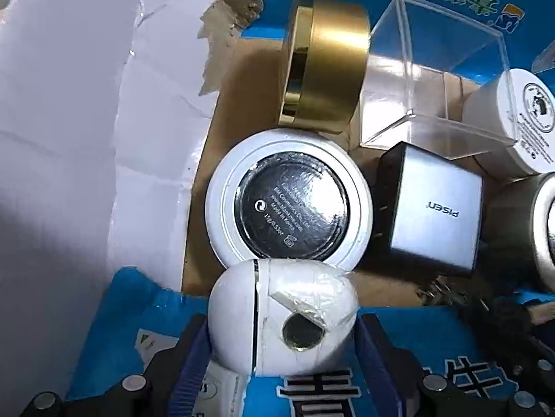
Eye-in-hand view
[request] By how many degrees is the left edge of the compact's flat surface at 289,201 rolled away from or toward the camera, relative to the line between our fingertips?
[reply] 9 degrees toward the camera
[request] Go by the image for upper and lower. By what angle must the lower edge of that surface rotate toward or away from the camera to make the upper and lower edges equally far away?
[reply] turn it 8 degrees away from the camera
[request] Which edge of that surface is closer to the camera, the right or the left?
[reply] the left edge
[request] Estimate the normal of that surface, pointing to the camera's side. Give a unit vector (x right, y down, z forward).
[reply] (0.16, -0.12, -0.98)
